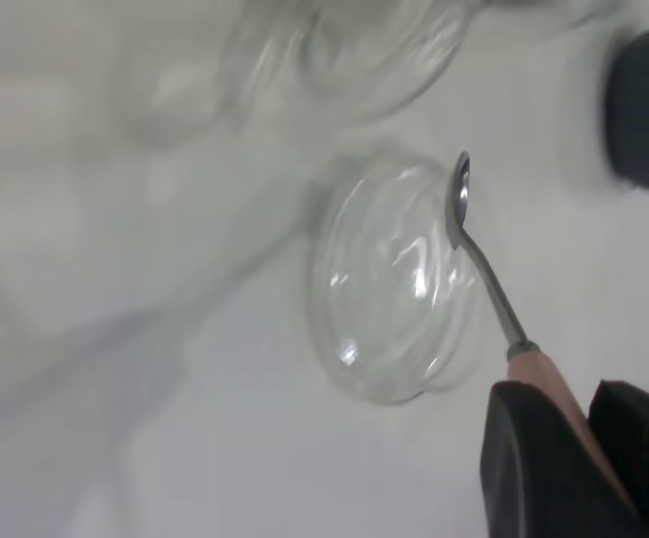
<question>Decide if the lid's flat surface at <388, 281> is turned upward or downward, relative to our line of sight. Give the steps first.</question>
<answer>Normal (right, down, forward): x=0.74, y=0.08, z=-0.67
Result: down</answer>
